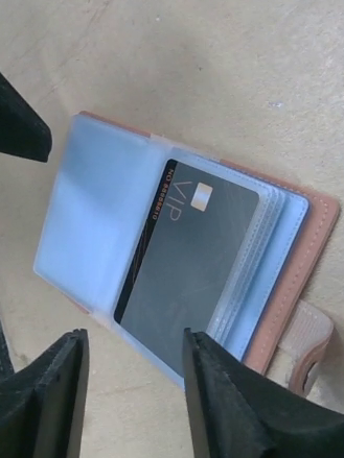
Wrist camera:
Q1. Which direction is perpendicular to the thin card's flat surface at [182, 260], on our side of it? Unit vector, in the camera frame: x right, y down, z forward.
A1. (-0.64, -0.08, -0.76)

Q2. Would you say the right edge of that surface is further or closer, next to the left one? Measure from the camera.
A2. Closer.

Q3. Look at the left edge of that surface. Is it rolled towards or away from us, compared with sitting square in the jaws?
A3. Away.

